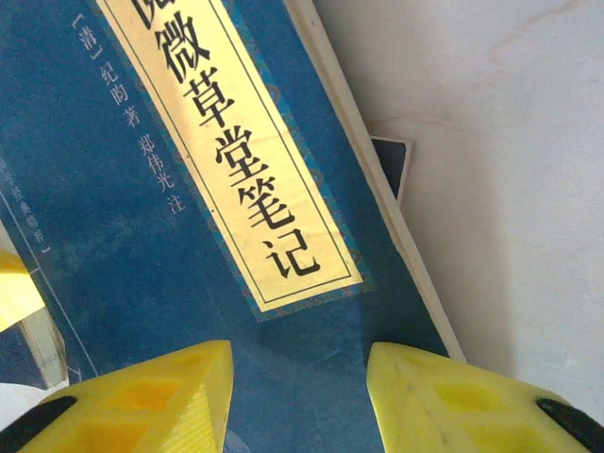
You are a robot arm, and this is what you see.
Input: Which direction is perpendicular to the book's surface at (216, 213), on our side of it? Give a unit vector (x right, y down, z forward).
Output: [-0.40, 0.28, -0.87]
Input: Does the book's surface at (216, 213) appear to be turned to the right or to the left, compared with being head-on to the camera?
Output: Left.
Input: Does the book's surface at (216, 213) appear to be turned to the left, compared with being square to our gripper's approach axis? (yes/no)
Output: Yes.
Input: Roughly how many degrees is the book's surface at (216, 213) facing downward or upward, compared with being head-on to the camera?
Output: Down by 18°.
